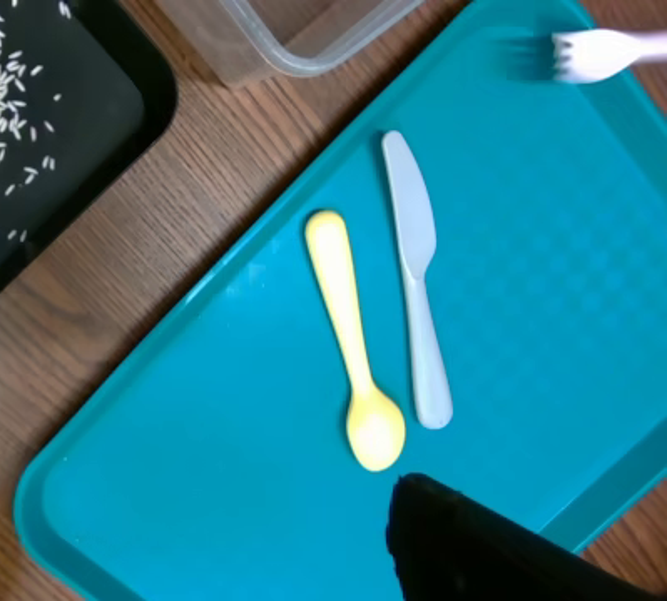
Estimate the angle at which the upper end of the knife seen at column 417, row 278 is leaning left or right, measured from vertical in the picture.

left by 6°

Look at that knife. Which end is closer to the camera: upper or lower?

upper

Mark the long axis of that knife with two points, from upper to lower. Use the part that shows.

column 401, row 129 and column 433, row 428

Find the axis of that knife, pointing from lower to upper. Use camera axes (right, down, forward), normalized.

x=-0.13, y=-0.96, z=-0.25

